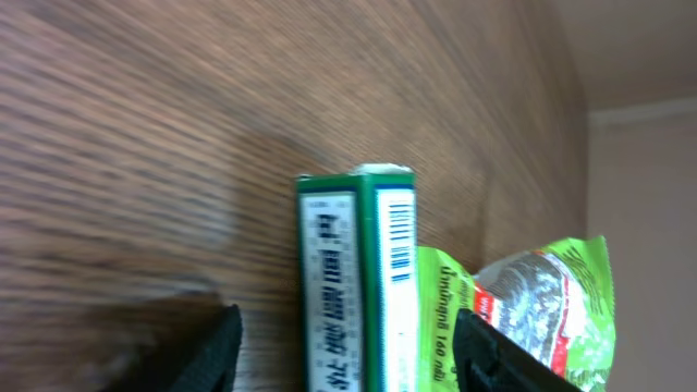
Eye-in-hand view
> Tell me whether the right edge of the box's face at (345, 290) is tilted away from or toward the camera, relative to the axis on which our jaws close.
toward the camera
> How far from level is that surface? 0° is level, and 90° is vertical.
81°
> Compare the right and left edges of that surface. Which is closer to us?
the right edge
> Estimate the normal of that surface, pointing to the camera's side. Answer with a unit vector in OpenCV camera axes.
x=-0.54, y=0.06, z=-0.84
